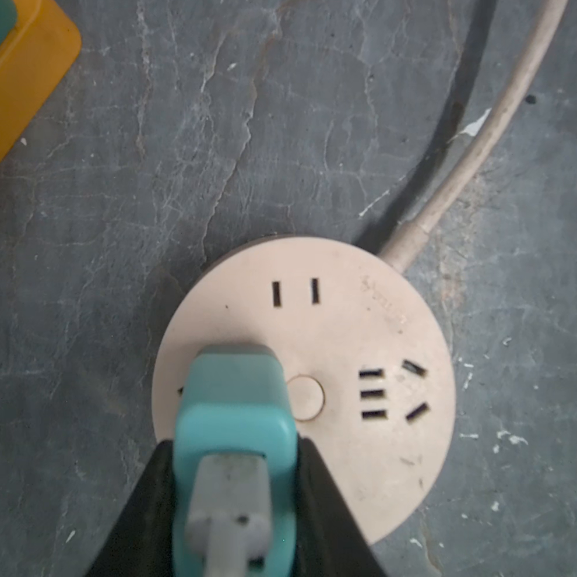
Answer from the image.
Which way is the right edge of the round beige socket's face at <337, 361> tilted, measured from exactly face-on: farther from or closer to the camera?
Farther
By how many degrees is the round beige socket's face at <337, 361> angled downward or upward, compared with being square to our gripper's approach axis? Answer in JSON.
{"direction": "up", "degrees": 26}
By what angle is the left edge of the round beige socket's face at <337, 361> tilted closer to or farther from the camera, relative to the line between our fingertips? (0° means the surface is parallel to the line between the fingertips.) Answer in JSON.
{"direction": "farther", "degrees": 1}
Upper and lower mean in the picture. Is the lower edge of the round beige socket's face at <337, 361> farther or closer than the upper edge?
Farther
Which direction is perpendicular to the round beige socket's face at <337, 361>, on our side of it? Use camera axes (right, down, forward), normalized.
[0.12, 0.14, -0.98]
